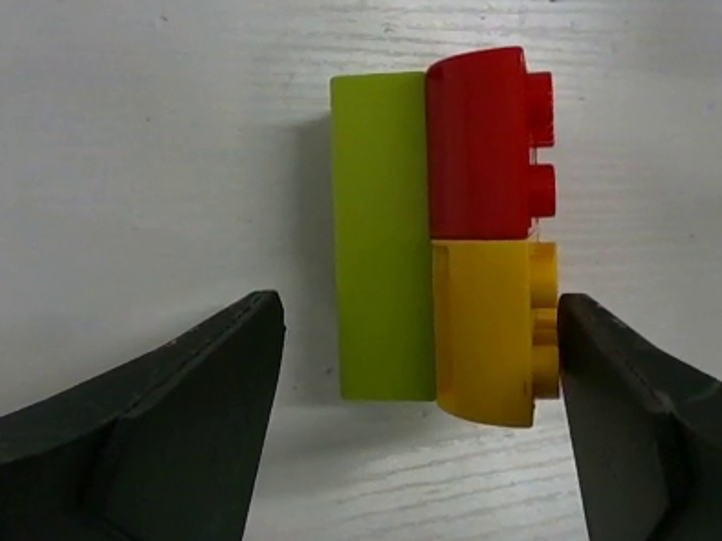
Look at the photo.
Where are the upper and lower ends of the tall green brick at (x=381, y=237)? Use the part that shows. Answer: (x=374, y=74) and (x=389, y=402)
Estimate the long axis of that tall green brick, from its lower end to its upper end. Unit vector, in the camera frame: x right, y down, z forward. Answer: (-0.05, -0.99, -0.10)
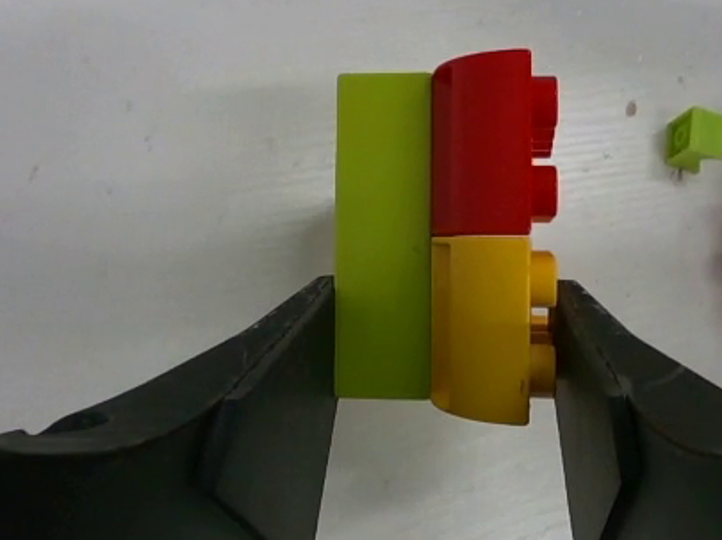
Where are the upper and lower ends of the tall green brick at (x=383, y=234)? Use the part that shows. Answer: (x=383, y=71) and (x=382, y=399)
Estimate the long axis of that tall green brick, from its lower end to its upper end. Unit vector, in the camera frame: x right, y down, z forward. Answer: (0.00, -1.00, 0.03)
